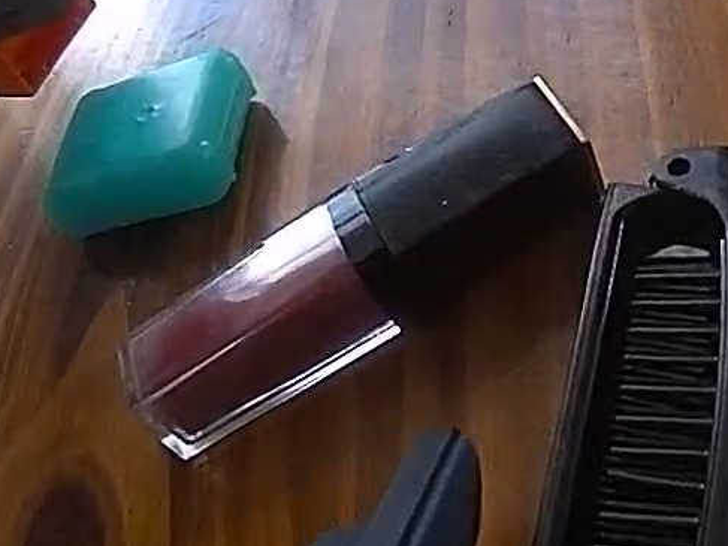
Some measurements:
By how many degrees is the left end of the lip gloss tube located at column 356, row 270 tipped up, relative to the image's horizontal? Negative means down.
-34

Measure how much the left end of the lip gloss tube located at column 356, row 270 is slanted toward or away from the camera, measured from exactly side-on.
Away from the camera by 10°

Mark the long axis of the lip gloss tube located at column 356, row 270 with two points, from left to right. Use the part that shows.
column 141, row 418 and column 578, row 127

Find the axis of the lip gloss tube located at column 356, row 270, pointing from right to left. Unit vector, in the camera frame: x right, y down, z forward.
(-0.83, 0.54, 0.16)

